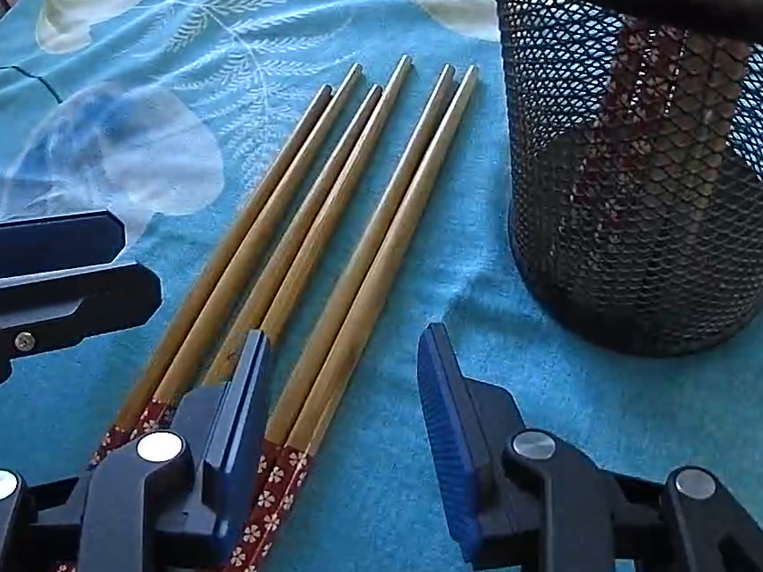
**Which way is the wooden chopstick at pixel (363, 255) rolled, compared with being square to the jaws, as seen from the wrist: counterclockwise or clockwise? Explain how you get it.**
Ends: upper (453, 68); lower (270, 439)
Axis, lower to upper (right, down, forward): (0.38, -0.83, 0.41)
Fingers: (-0.07, -0.39, 0.92)
Result: Clockwise

